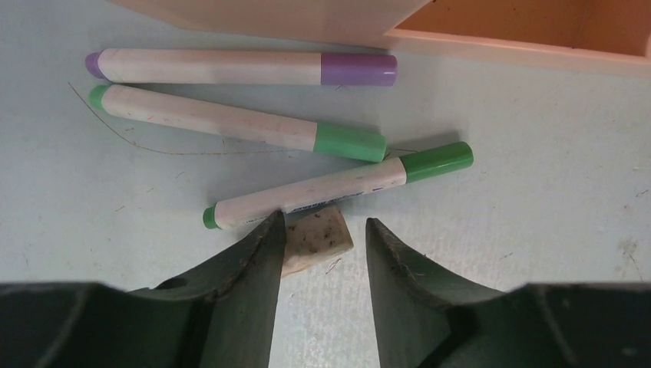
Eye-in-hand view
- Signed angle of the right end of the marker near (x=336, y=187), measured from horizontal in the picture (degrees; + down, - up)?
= -14
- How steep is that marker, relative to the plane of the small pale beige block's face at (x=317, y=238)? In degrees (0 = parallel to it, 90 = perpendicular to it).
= 1 degree.
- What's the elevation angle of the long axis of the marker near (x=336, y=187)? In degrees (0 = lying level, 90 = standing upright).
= 0 degrees.
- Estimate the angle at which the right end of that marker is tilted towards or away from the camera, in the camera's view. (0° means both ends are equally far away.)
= 2 degrees towards the camera.
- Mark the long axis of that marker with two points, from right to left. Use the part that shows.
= (x=472, y=153) and (x=203, y=220)
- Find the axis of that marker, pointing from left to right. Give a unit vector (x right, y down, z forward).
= (0.97, -0.24, -0.06)
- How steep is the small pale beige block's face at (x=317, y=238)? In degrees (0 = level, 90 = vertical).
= 29 degrees.
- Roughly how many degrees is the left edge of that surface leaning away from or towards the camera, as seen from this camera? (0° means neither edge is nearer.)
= 7 degrees away from the camera.
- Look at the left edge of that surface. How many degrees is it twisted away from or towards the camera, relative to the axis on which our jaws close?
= 5 degrees away from the camera.
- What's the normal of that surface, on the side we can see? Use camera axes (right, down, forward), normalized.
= (-0.09, -0.19, -0.98)
